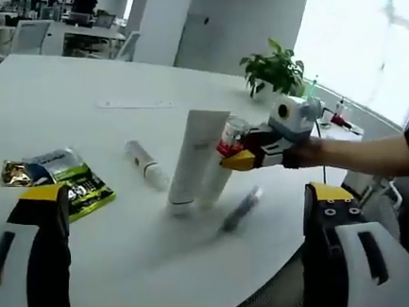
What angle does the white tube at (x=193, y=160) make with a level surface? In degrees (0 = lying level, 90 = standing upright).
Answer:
89 degrees
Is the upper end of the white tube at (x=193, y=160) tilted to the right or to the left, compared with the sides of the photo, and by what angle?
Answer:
18 degrees right
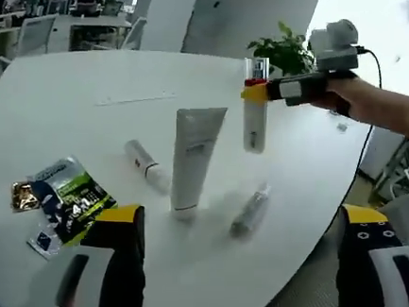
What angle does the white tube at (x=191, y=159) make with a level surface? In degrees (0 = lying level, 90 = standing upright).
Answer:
88 degrees
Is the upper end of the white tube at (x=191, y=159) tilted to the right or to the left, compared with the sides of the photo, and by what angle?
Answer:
11 degrees right
